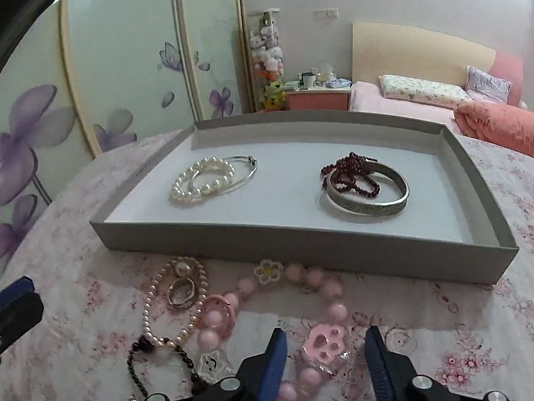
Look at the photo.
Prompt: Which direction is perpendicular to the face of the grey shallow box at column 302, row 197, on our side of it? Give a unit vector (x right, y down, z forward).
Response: [-0.18, -0.79, -0.58]

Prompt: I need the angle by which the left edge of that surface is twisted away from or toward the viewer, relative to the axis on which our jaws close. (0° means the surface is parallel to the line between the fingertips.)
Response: Away by 1°.

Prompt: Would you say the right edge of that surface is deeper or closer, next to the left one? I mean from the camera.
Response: Closer.

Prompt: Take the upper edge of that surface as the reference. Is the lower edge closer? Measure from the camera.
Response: Yes.

